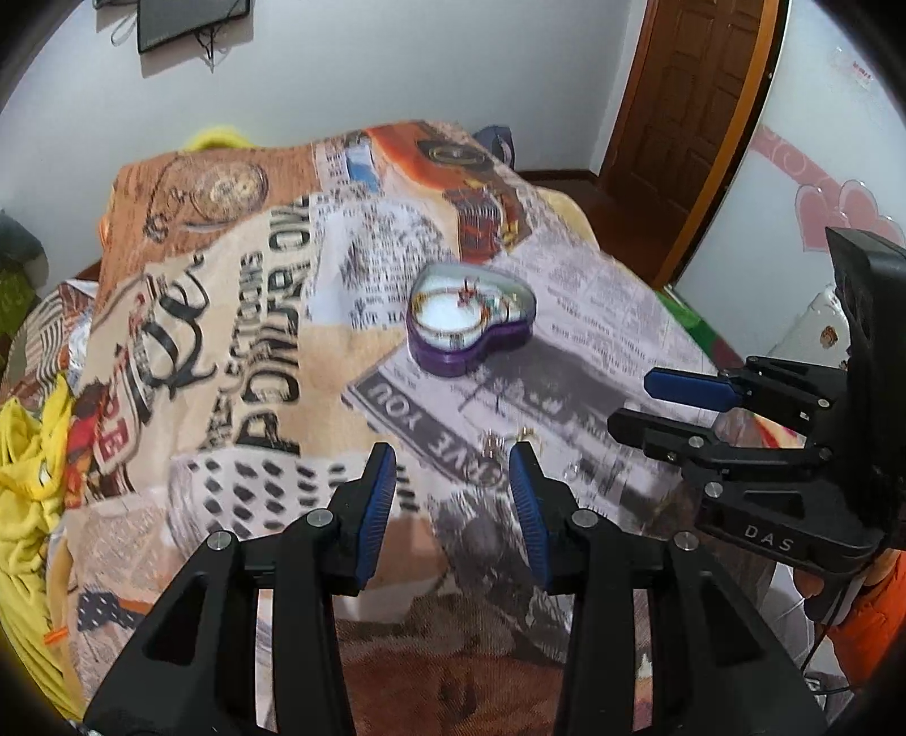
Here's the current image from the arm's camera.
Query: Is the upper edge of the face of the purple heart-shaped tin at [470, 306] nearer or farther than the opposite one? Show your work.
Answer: Normal (right, down, forward): (0.02, -0.64, -0.77)
Result: Farther.
